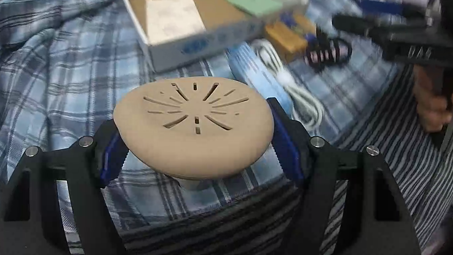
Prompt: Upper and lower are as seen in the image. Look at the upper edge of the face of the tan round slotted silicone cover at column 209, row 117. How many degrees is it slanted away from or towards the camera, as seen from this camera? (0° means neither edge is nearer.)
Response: 51 degrees away from the camera

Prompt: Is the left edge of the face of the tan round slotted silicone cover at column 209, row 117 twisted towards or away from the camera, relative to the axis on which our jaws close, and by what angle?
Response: 1 degree away from the camera

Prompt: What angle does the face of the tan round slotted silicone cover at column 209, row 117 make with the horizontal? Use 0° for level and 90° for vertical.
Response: 24 degrees

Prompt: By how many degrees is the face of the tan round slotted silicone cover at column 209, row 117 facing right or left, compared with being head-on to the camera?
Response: 2 degrees right

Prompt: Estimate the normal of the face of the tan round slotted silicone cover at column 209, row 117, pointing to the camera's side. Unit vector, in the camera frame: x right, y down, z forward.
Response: [0.06, -0.75, -0.66]

